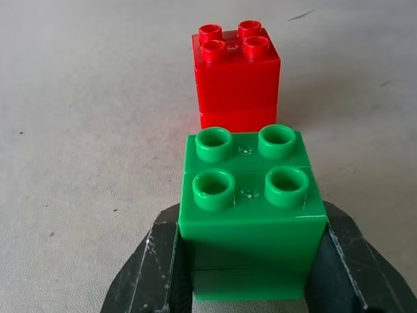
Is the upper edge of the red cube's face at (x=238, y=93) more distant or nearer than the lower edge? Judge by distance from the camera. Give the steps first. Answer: Normal (right, down, forward): [0.04, 0.71, -0.70]
Result: nearer
